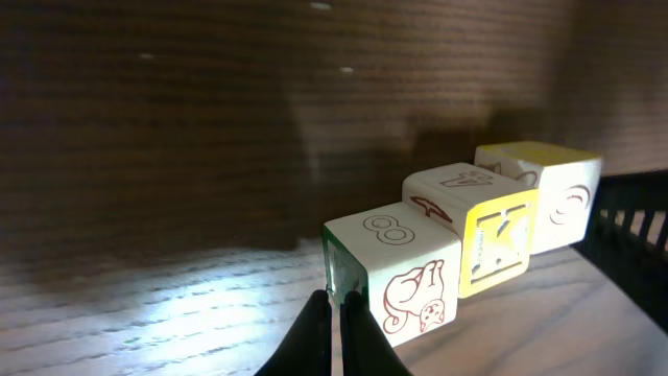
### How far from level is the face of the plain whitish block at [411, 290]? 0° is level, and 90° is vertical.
2 deg

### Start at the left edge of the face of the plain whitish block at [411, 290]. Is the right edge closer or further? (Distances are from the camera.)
Further

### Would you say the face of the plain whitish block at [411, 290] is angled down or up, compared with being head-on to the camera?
Down

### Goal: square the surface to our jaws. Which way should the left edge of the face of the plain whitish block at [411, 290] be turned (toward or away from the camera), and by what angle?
Turn it 23 deg away from the camera

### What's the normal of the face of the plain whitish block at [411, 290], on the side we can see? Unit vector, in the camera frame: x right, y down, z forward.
(0.39, 0.27, -0.88)

